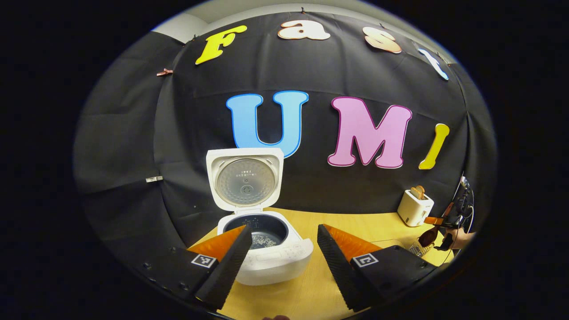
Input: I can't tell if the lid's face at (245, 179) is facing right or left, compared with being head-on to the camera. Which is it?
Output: right
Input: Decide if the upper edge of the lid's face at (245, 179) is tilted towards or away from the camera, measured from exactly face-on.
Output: towards
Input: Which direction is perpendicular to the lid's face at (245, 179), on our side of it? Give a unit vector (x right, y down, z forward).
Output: (0.39, 0.39, -0.83)
